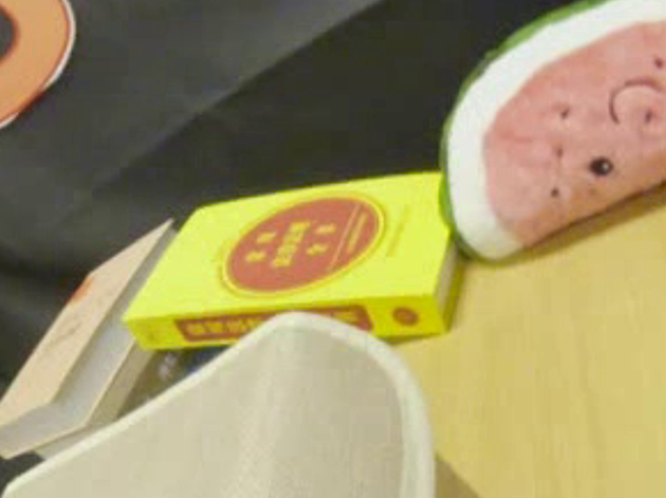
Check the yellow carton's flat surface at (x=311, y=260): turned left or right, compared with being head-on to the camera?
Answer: Left
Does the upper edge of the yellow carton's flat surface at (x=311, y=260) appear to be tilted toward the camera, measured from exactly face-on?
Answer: No
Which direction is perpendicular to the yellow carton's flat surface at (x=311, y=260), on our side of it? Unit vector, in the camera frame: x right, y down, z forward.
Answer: [-0.34, -0.75, -0.57]
